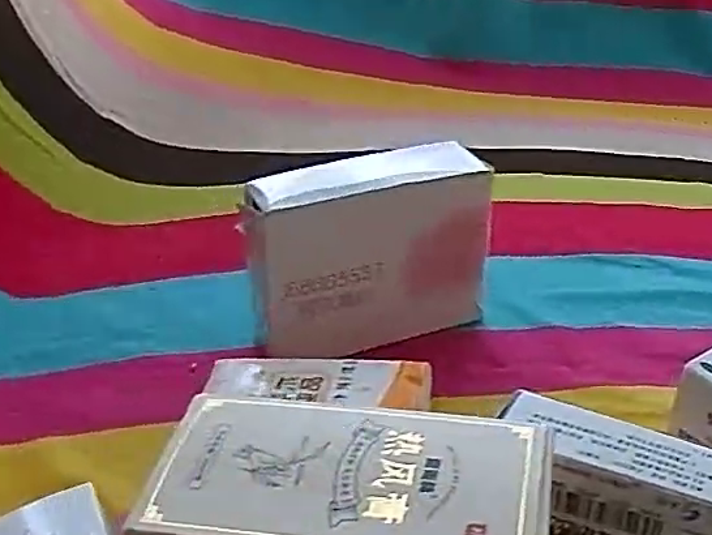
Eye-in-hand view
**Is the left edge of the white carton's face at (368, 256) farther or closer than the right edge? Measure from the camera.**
closer

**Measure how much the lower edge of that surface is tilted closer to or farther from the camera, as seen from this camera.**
farther by 22°

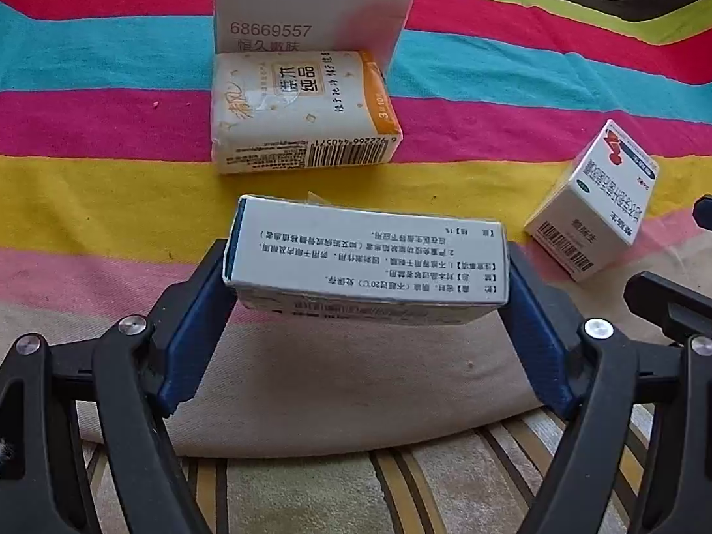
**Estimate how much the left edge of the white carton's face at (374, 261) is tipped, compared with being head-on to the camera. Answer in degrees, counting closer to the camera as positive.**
8

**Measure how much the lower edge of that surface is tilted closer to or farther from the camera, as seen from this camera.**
closer by 15°

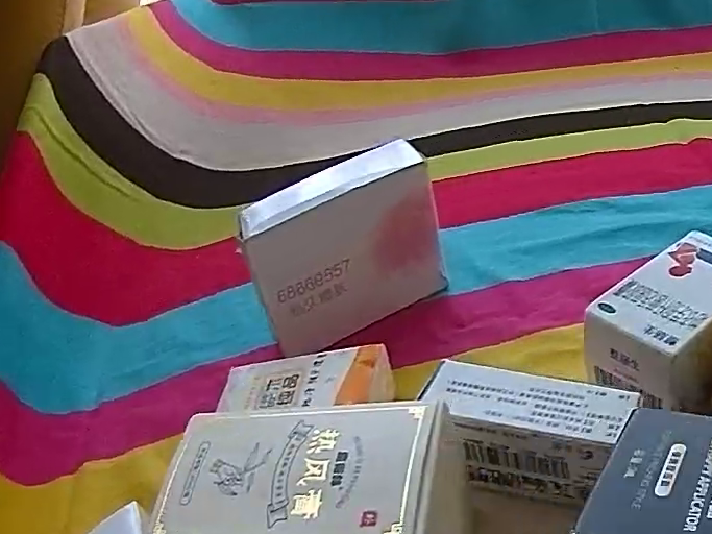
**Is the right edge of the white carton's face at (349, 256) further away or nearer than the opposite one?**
further away

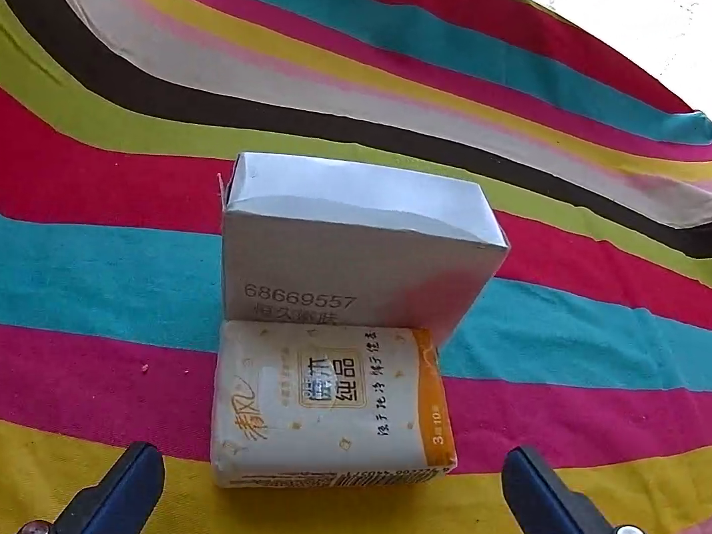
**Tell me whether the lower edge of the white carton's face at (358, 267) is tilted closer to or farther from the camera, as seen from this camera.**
farther

